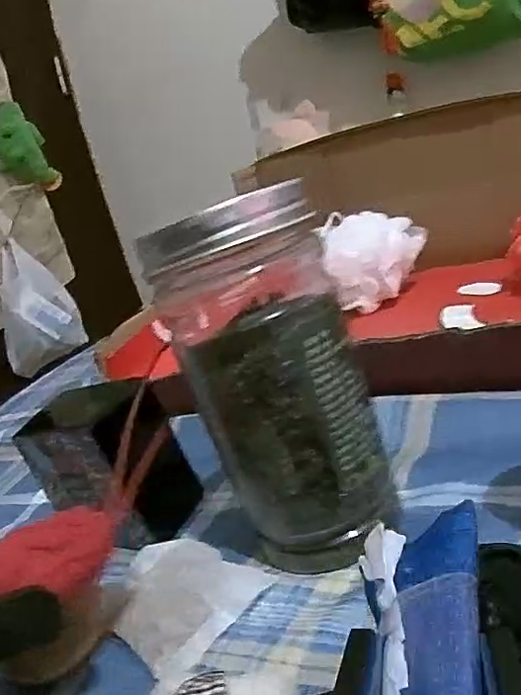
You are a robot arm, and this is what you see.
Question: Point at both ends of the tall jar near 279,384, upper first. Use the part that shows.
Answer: 222,202 and 344,566

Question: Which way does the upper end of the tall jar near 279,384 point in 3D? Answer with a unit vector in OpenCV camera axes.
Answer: x=-0.31, y=-0.92, z=-0.25

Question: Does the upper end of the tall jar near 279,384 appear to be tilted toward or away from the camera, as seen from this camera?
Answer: Toward.

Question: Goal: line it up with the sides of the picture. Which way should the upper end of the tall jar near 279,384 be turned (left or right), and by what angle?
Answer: Turn it right by 19°.

